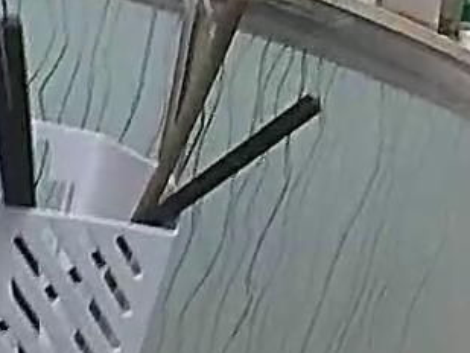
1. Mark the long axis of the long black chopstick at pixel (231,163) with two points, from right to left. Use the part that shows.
(320,99) and (140,227)
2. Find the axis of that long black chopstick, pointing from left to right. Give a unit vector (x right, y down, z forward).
(0.81, -0.56, -0.18)
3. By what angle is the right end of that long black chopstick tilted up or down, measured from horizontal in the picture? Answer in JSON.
{"direction": "up", "degrees": 36}
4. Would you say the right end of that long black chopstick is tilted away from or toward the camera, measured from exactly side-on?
toward
